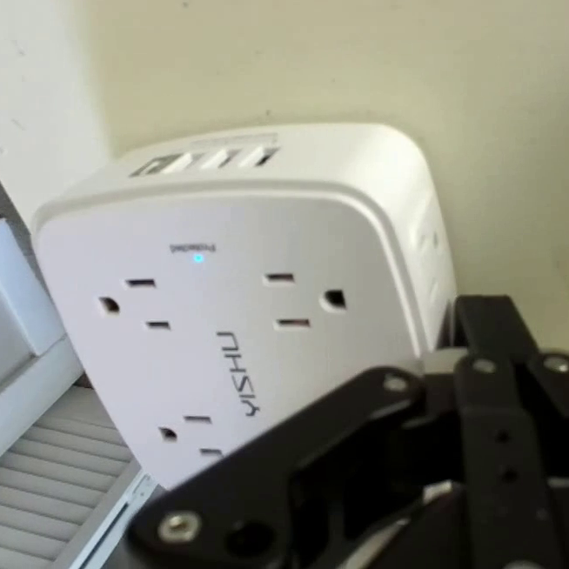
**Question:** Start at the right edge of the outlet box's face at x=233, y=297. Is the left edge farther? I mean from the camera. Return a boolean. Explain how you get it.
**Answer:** Normal (right, down, forward): x=-0.35, y=0.55, z=-0.76
Result: true

